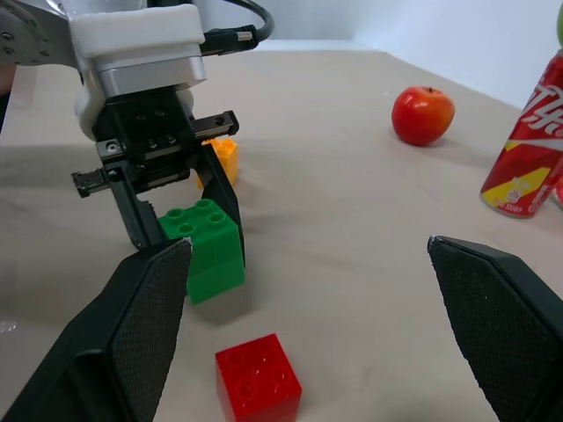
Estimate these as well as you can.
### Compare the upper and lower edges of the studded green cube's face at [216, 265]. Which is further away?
Lower.

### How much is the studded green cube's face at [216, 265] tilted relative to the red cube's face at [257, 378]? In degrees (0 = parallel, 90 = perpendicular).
86 deg.

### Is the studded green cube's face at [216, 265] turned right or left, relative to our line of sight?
Right.

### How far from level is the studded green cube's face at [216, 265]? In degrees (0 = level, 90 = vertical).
89 deg.

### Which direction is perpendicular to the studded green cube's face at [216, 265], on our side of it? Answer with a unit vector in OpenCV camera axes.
[0.56, 0.53, -0.64]

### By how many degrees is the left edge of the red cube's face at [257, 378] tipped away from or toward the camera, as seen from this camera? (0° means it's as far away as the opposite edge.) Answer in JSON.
{"direction": "toward", "degrees": 3}

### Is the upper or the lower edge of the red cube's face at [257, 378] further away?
Upper.

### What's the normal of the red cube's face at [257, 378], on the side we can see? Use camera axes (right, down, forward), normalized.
[0.10, -0.75, -0.65]

